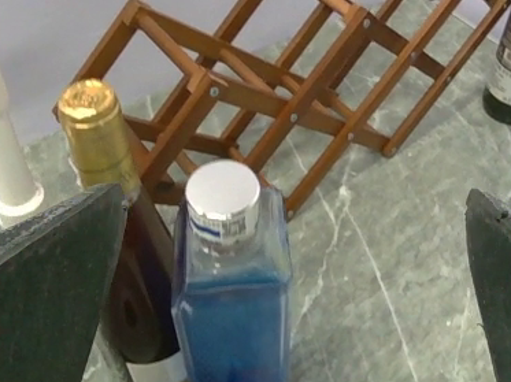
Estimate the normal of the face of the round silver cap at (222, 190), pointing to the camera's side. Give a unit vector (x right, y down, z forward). x=-0.08, y=-0.62, z=-0.78
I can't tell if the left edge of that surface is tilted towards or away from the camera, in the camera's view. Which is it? away from the camera
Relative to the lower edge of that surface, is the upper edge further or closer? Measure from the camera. further
